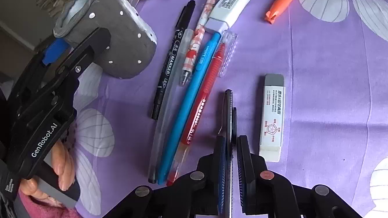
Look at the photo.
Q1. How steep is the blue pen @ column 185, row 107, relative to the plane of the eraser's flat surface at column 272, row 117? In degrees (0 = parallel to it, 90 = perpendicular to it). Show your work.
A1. Ends: upper column 217, row 32; lower column 159, row 184
Axis, lower to upper (right, down, forward): (0.36, -0.93, 0.06)
Other normal: (-0.36, -0.22, -0.91)
Result: 1°

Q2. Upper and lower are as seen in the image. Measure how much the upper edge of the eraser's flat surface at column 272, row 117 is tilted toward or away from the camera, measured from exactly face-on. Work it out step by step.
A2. Normal (right, down, forward): (-0.36, -0.22, -0.91)
Result: Away by 10°

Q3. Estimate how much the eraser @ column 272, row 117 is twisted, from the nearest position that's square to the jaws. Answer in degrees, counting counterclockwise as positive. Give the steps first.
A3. Ends: upper column 274, row 73; lower column 269, row 161
Axis, lower to upper (right, down, forward): (0.16, -0.97, 0.17)
Fingers: (0.19, -0.33, 0.92)
Result: -7

